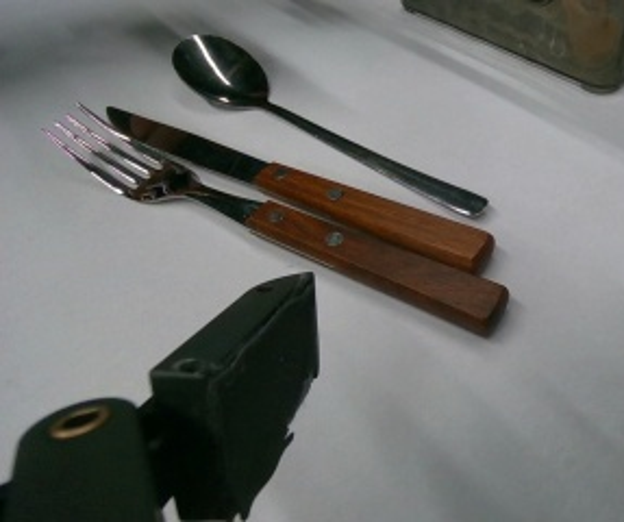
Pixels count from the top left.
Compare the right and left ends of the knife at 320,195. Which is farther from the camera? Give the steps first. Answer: Ends: right 488,258; left 105,114
Axis, left to right (right, down, forward): [0.72, 0.34, -0.61]
Result: Left
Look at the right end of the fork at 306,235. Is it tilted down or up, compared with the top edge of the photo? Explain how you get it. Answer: Ends: right 503,312; left 43,132
Result: Down
